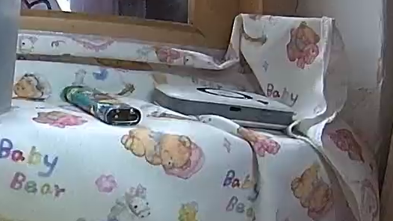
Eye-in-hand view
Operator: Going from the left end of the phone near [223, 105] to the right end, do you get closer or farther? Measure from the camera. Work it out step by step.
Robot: Ends: right [294, 118]; left [151, 93]
Axis, left to right (right, down, forward): [0.96, 0.13, 0.23]
Result: Farther
